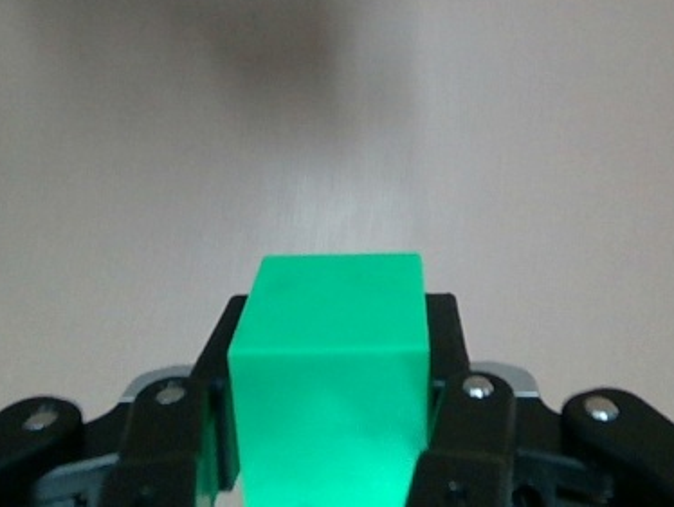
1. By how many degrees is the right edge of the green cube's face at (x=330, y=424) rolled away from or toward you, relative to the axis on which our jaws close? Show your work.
Normal (right, down, forward): (-0.07, 0.35, -0.93)
Line between the fingertips: (1.00, -0.01, -0.07)
Result: 0°
